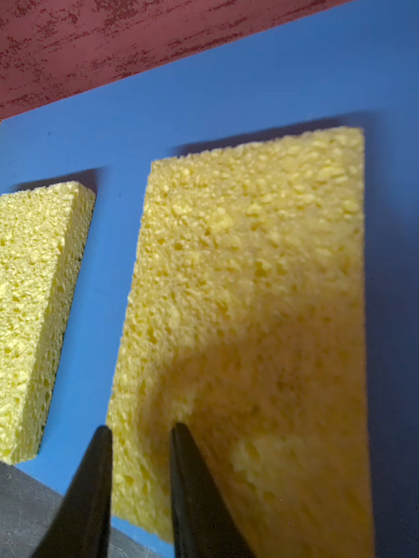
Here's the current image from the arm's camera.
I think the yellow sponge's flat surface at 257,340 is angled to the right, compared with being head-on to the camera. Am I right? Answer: No
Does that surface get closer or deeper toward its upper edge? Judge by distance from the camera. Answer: Deeper
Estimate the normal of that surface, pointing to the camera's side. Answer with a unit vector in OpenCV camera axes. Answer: [-0.31, -0.30, -0.90]
